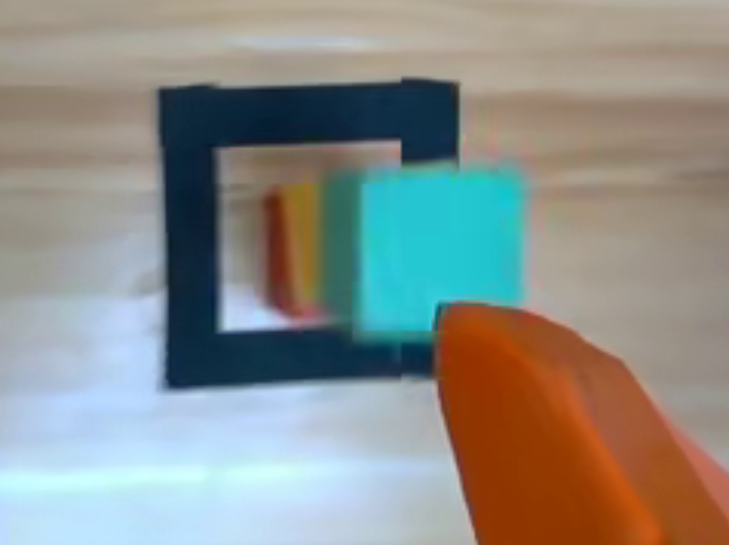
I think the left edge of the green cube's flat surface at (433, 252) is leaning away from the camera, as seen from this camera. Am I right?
No.
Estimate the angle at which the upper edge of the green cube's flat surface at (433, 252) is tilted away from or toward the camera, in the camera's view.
Toward the camera by 4°.
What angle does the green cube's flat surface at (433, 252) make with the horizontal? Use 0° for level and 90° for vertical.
3°.
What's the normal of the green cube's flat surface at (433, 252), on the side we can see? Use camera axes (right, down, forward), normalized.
[0.24, 0.09, -0.97]
